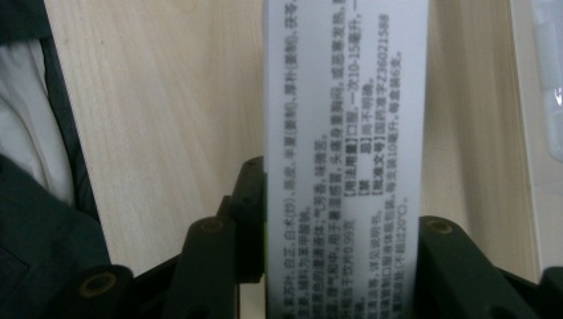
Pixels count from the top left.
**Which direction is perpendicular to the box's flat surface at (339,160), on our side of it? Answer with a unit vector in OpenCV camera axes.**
(0.07, 0.17, -0.98)

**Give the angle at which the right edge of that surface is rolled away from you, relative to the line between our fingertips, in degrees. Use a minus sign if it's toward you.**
4

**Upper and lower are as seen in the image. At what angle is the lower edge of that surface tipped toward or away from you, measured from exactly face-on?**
Away from me by 11 degrees.

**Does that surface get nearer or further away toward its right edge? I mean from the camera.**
Further away.

